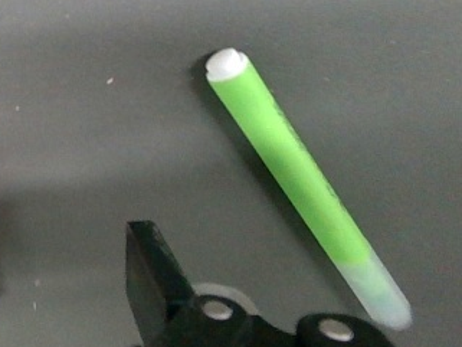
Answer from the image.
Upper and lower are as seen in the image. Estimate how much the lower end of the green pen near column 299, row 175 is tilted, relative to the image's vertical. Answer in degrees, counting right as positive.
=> 34
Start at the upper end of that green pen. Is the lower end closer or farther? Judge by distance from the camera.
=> Farther.
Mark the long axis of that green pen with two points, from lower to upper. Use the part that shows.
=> column 402, row 328 and column 216, row 53
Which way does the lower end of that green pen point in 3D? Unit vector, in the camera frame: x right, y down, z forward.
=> x=0.46, y=0.70, z=0.55
